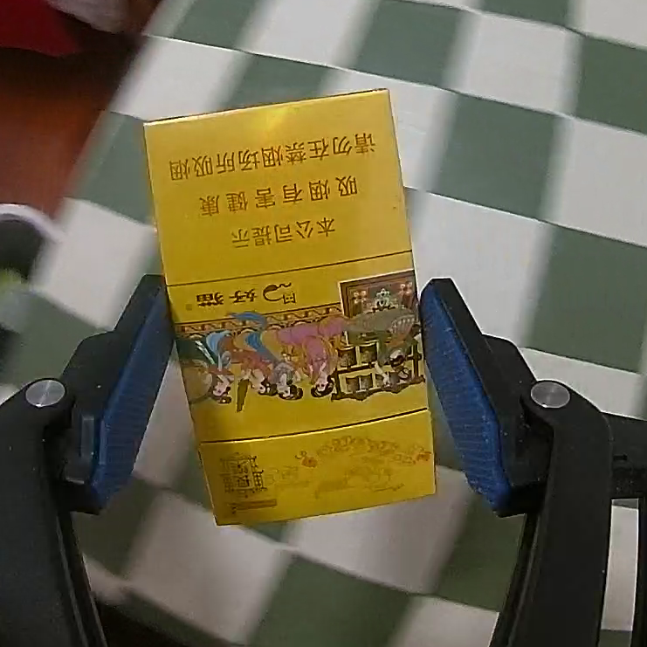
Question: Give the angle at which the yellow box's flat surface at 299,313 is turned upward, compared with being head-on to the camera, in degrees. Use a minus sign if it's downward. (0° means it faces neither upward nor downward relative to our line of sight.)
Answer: -13

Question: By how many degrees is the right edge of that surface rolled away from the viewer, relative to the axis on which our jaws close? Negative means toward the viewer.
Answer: 1

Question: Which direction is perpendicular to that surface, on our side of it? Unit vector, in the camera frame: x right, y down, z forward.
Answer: [0.06, 0.24, -0.97]

